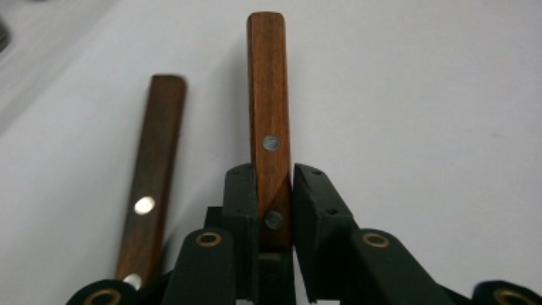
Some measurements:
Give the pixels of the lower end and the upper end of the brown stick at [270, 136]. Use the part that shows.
[275, 251] and [264, 12]
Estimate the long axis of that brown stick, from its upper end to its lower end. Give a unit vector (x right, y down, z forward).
x=0.05, y=0.96, z=-0.26
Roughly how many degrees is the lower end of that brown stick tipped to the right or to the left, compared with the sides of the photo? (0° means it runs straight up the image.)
3 deg right
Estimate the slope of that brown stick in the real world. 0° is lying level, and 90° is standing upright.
12 deg
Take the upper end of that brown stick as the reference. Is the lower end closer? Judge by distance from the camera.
Yes
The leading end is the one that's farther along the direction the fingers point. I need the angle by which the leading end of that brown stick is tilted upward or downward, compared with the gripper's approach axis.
61 deg up
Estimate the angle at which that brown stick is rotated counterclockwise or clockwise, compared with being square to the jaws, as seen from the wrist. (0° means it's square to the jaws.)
2 deg CCW
